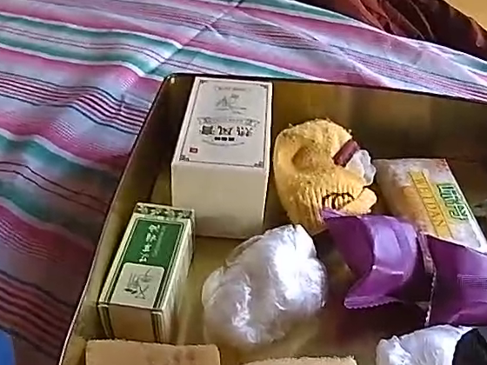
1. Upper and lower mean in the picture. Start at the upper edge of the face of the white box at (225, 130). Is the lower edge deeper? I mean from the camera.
no
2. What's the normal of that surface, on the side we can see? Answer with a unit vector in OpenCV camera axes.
(0.03, -0.76, -0.65)
